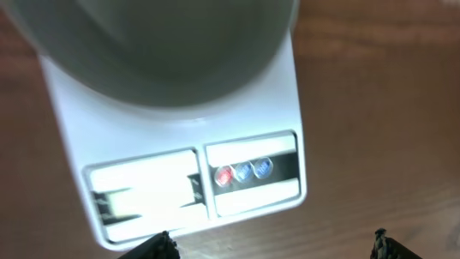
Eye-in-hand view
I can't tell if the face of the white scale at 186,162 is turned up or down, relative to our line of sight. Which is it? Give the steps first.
Normal (right, down, forward): (0.18, 0.13, -0.98)
Result: down
